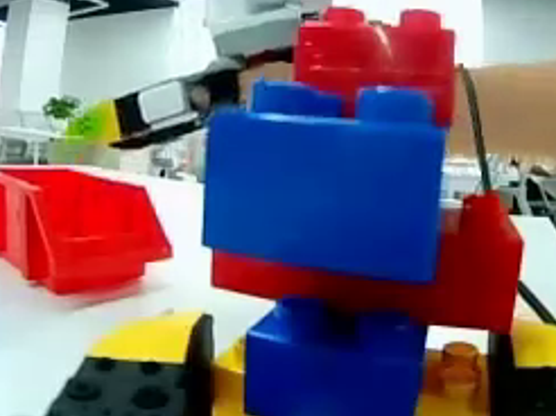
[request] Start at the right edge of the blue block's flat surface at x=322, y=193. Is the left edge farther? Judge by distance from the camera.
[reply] yep
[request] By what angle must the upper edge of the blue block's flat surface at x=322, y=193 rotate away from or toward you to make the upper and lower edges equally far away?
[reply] turn it away from me by 5°
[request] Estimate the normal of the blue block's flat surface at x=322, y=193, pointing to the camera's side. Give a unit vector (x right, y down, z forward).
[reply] (-0.33, 0.11, -0.94)
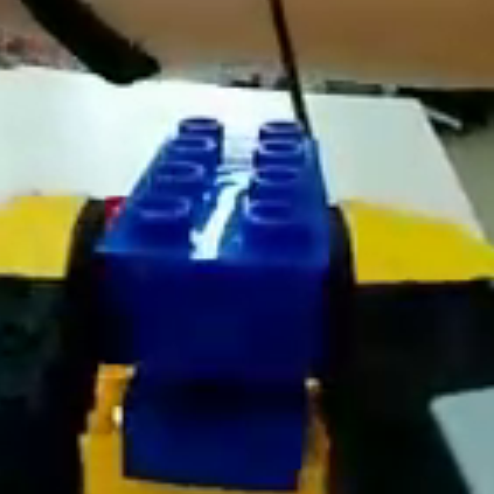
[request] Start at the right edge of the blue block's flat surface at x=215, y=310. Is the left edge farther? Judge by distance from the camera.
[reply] yep
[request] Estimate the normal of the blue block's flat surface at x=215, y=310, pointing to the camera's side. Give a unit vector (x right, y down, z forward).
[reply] (-0.09, 0.53, -0.84)
